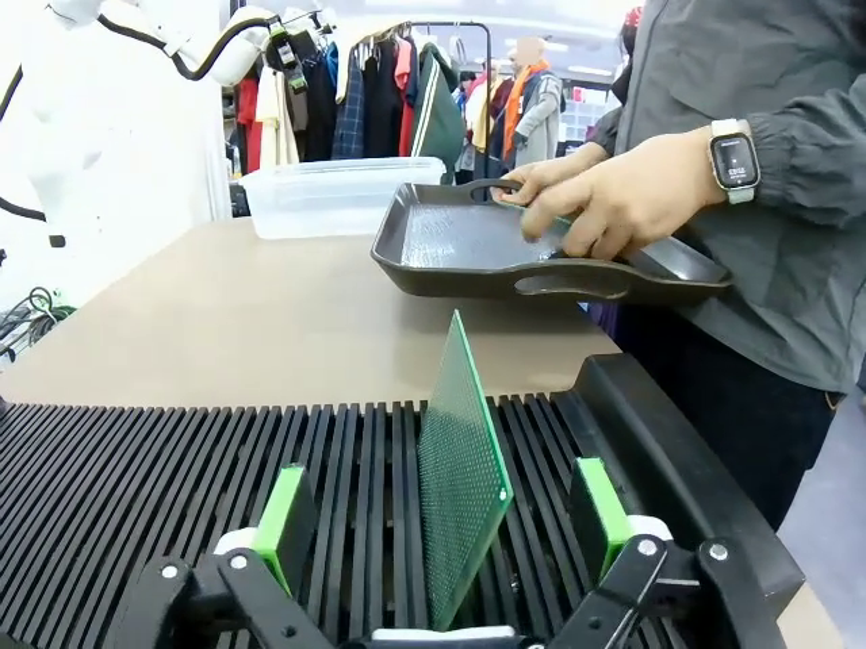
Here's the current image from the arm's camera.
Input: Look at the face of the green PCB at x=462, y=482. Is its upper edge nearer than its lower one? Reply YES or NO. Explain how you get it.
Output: Normal (right, down, forward): (-0.97, -0.18, -0.15)
Result: NO
